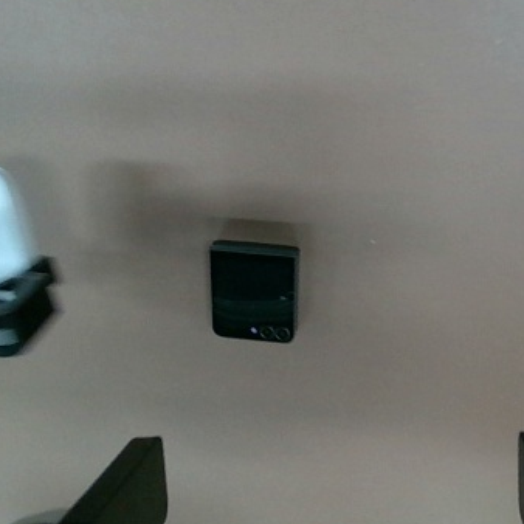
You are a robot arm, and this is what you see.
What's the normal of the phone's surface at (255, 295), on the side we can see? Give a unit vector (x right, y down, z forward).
x=-0.24, y=0.36, z=-0.90

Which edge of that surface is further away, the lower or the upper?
The lower edge

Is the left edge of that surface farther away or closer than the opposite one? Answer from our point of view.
Farther away

